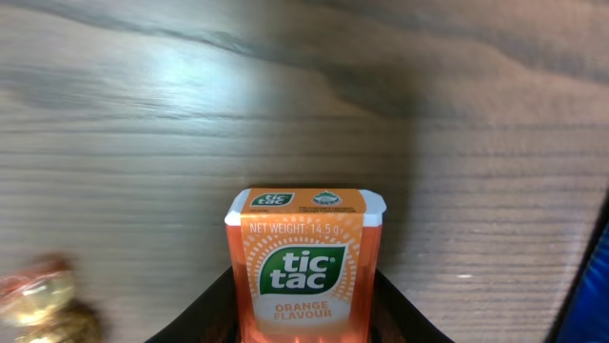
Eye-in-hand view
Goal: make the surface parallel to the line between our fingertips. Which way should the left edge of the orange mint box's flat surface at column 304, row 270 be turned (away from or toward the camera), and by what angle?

Turn it away from the camera by 4°.

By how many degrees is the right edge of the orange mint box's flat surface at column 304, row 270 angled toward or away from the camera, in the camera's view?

Away by 2°.

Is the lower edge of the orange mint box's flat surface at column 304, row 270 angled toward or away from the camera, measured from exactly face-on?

Away.

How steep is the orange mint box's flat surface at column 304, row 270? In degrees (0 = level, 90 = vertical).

5°.

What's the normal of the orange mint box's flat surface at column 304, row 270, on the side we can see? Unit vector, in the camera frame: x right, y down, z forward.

[0.03, 0.24, -0.97]

